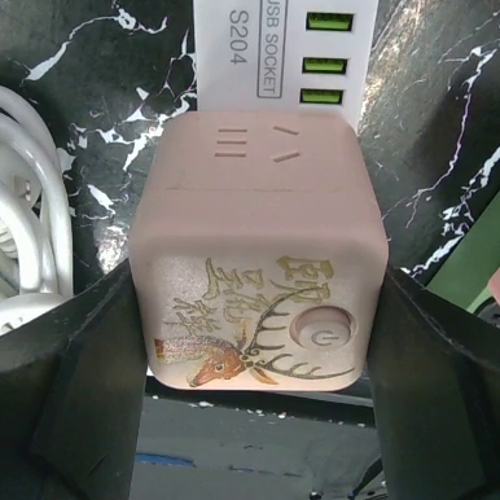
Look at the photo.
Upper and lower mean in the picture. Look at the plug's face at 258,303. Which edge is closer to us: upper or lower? The upper edge
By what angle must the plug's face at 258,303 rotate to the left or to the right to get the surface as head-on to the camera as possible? Turn it 1 deg to the left
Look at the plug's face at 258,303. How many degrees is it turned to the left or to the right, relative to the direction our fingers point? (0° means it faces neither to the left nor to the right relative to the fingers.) 1 deg to the right
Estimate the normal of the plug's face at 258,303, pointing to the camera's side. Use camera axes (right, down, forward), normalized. (-0.01, 0.60, -0.80)
